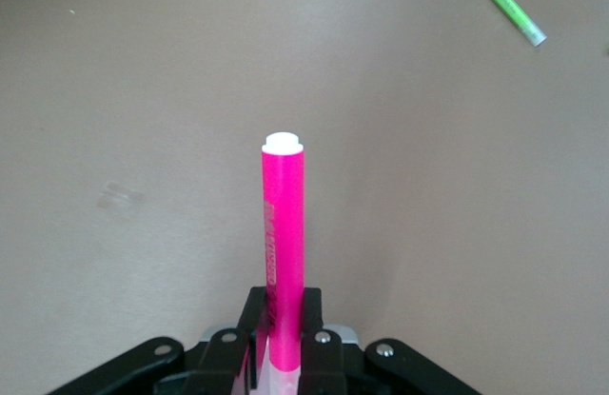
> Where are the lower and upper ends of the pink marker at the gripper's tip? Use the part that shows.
[285, 371] and [282, 132]
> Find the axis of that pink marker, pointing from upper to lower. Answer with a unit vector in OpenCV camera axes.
x=-0.01, y=0.93, z=0.36
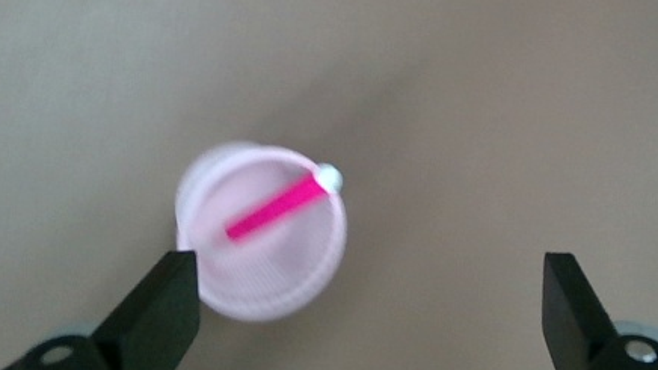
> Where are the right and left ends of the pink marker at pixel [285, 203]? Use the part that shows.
[339, 172] and [227, 236]
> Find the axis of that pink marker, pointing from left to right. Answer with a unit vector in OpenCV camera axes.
x=0.70, y=-0.39, z=-0.60
